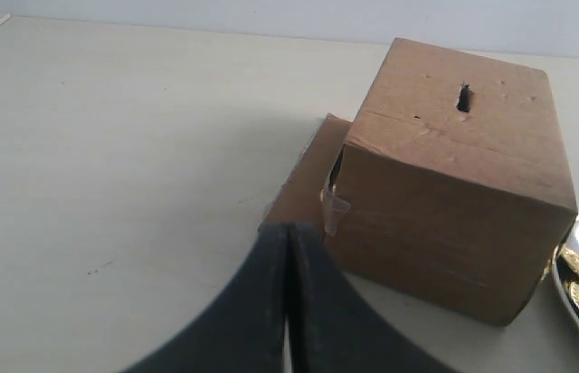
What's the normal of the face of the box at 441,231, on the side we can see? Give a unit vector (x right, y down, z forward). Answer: [-0.34, 0.55, -0.76]
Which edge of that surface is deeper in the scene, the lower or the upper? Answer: Lower
